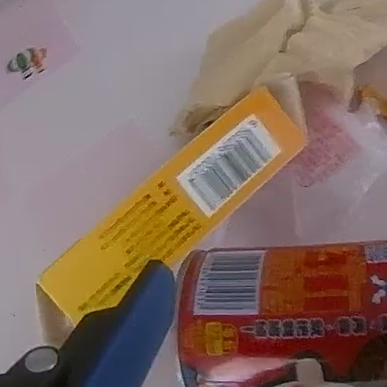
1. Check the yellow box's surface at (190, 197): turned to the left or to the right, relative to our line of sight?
To the right.
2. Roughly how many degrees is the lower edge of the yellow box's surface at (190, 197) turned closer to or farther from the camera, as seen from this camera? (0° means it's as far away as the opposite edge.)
2° closer to the camera.
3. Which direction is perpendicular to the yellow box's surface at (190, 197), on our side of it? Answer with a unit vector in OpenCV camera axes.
[0.19, -0.04, -0.98]
